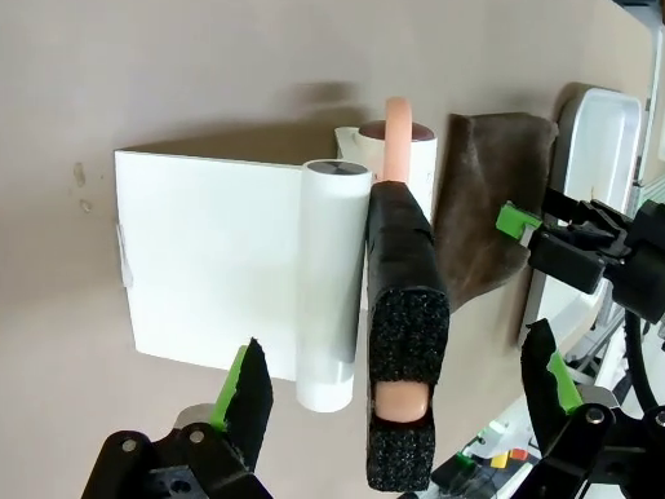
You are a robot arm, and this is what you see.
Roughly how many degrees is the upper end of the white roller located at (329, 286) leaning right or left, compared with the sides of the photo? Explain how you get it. Ends: upper (335, 161); lower (323, 412)
Result: right by 3°
